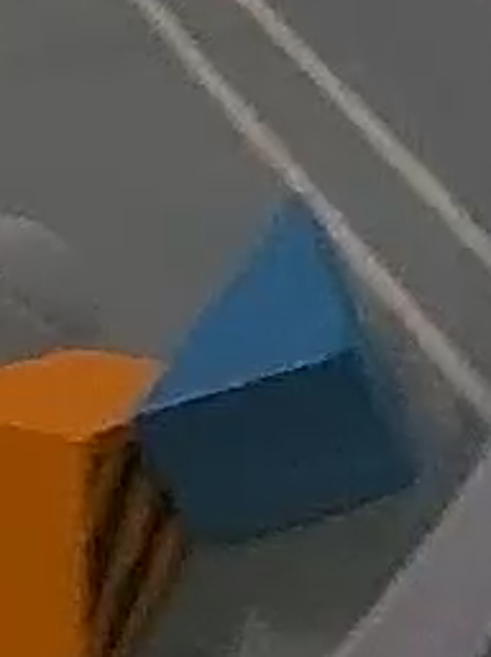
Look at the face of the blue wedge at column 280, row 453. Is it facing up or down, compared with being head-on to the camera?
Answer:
down
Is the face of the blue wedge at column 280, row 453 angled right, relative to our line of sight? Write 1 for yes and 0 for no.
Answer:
1
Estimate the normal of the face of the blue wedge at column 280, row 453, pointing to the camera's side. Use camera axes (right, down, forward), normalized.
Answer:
(0.20, 0.70, -0.68)
